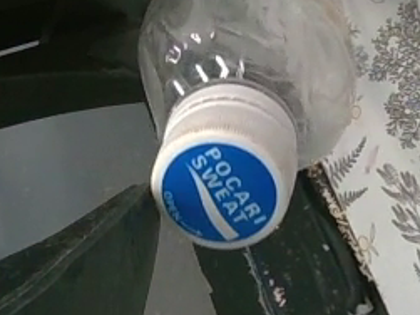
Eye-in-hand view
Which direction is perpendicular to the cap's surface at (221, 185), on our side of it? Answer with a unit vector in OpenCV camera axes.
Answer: [-0.18, 0.42, -0.89]
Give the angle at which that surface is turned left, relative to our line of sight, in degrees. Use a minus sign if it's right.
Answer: 10
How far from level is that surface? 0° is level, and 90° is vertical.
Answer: 48 degrees.
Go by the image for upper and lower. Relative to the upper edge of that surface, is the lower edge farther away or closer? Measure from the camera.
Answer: Farther away.
